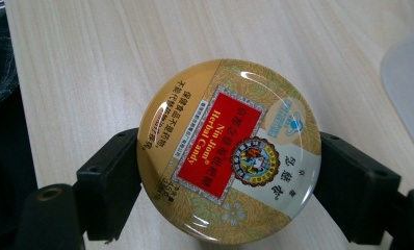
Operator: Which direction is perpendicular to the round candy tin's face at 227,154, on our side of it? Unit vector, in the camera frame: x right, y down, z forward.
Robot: (-0.02, -0.08, -1.00)
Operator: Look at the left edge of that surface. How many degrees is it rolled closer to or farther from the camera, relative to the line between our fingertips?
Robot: 3 deg farther.
